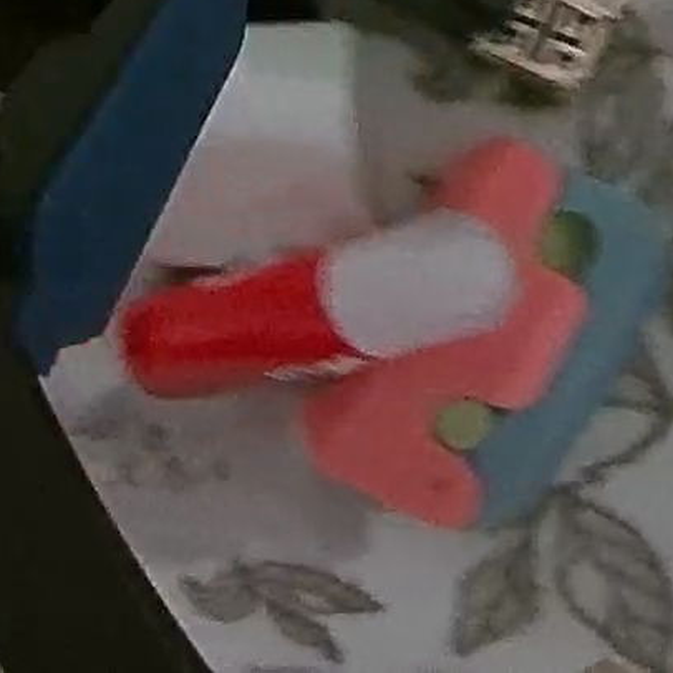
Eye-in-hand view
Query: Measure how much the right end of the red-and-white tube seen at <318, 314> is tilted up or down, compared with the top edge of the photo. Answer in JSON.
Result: {"direction": "up", "degrees": 15}
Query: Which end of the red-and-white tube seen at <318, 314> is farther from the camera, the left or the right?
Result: the left end
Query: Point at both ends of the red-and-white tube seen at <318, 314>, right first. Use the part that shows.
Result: <511, 254> and <122, 359>
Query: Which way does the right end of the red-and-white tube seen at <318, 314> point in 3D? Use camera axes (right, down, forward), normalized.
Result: (0.81, -0.26, -0.52)
